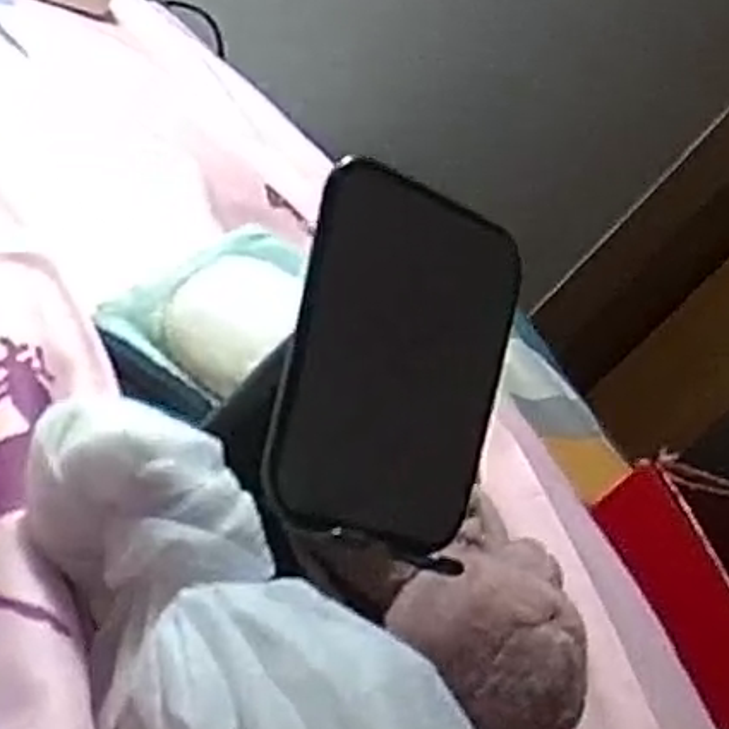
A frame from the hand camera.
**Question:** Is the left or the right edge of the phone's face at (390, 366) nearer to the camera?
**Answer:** left

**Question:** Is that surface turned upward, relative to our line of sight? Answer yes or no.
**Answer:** no

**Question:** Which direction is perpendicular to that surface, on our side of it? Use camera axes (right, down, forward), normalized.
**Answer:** x=0.71, y=0.15, z=-0.69

